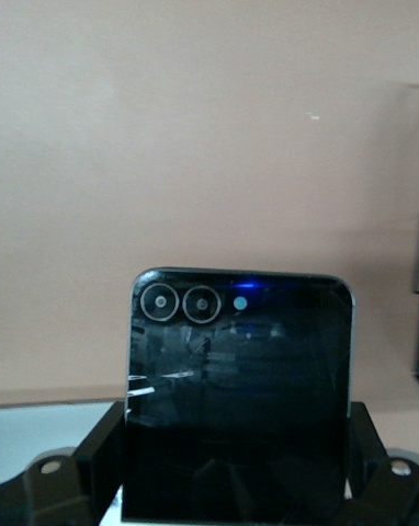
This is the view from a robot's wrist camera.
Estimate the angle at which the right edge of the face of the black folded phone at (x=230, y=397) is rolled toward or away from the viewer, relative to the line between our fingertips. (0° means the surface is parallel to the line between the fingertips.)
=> 0 degrees
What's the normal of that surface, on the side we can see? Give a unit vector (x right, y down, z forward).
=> (-0.14, -0.01, -0.99)
